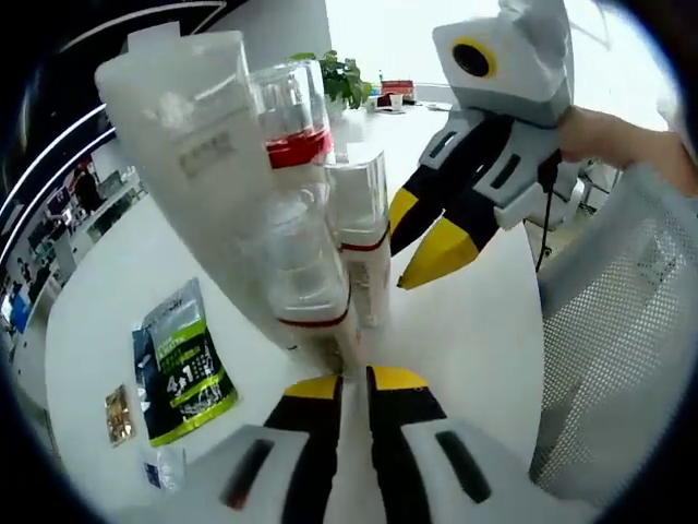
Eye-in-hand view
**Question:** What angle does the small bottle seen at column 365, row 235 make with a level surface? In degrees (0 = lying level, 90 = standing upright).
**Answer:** 87°

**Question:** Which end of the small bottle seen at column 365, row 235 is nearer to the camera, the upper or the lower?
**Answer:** the upper end

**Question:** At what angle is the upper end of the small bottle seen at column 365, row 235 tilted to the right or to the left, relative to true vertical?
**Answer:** 0°

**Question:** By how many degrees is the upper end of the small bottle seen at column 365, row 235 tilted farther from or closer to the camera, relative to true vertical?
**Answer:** 3° farther from the camera

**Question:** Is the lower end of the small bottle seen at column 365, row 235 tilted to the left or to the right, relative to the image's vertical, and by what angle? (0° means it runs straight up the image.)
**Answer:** 5° to the right

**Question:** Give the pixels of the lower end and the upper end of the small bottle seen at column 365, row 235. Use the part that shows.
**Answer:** column 373, row 326 and column 356, row 143

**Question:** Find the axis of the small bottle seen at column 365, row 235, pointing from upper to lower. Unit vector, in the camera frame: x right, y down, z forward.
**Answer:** x=0.12, y=0.74, z=0.66

